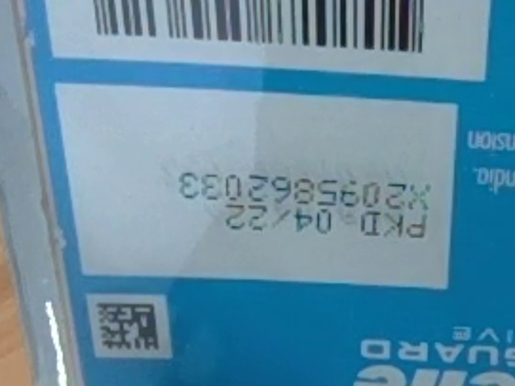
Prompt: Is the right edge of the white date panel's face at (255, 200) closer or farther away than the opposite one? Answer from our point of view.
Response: closer

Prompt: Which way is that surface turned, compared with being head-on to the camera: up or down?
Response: down

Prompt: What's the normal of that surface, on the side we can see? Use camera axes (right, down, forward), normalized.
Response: (-0.14, 0.50, -0.85)

